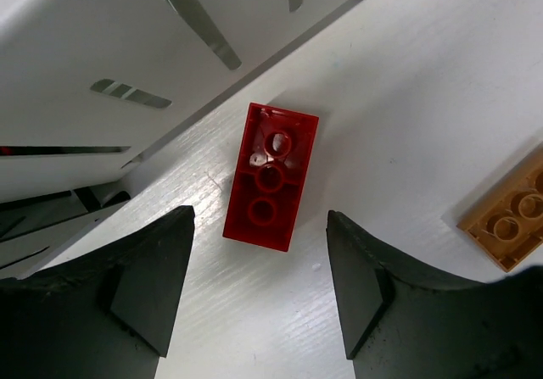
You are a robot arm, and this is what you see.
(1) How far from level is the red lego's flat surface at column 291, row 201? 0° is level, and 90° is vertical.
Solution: 1°
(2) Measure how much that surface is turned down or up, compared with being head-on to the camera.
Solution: 10° down
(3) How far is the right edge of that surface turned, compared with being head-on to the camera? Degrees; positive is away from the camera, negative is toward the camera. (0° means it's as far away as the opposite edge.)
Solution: -1
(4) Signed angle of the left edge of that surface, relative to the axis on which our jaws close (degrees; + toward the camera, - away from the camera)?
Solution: -4
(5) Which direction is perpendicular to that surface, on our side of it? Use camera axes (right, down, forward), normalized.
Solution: [-0.07, 0.14, -0.99]
